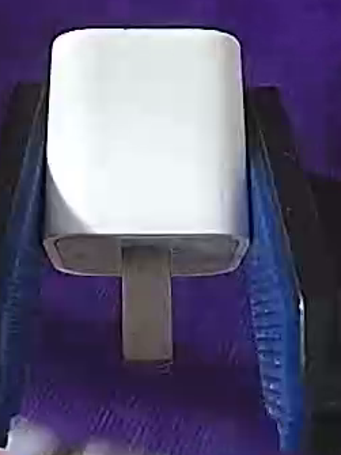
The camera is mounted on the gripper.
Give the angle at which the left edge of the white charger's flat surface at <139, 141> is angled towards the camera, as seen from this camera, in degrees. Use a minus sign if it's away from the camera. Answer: -7
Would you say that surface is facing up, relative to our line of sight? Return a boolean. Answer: true
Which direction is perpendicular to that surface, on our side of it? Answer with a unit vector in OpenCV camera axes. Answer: x=-0.08, y=-0.17, z=-0.98
